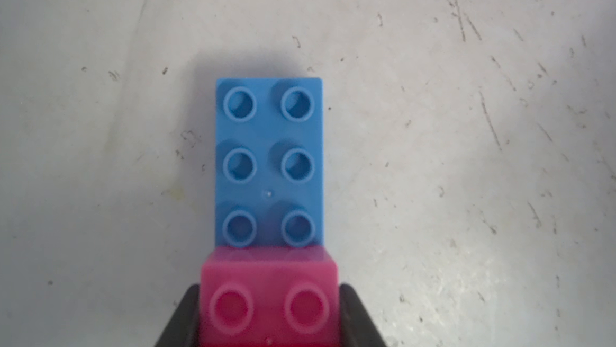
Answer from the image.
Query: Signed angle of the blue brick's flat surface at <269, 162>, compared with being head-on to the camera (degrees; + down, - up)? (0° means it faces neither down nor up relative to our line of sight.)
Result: 4
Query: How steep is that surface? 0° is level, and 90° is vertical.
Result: 3 deg
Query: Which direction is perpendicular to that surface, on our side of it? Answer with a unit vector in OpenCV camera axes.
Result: x=0.07, y=0.09, z=-0.99
